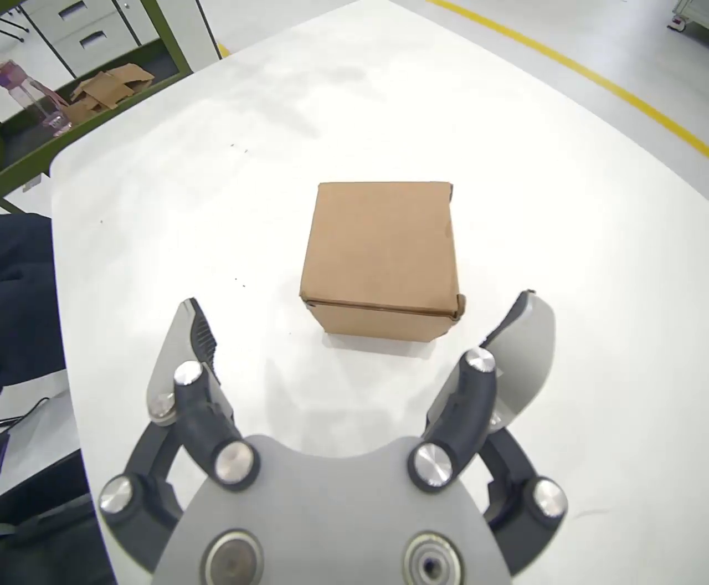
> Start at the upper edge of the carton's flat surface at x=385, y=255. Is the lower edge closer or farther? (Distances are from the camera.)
closer
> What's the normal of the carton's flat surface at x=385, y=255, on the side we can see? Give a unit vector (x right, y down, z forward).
x=-0.09, y=-0.32, z=-0.94
